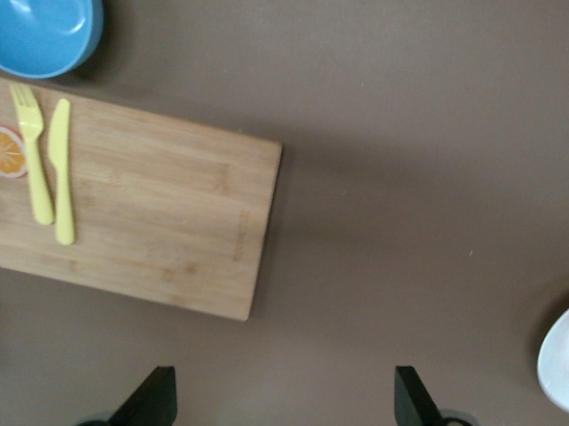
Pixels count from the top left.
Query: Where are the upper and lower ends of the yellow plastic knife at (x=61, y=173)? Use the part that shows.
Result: (x=56, y=98) and (x=66, y=244)
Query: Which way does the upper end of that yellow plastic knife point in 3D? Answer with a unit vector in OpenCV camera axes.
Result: x=0.17, y=-0.92, z=-0.34
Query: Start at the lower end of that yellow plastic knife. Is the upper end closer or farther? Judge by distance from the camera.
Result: closer
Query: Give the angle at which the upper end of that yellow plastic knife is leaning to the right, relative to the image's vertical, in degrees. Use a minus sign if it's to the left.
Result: -4
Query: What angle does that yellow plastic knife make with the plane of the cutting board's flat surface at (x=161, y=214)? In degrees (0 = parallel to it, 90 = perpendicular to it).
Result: 1°
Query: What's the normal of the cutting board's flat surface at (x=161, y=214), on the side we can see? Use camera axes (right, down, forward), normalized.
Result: x=-0.10, y=0.34, z=-0.93
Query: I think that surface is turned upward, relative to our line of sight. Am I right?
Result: no
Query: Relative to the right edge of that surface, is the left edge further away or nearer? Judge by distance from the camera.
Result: further away
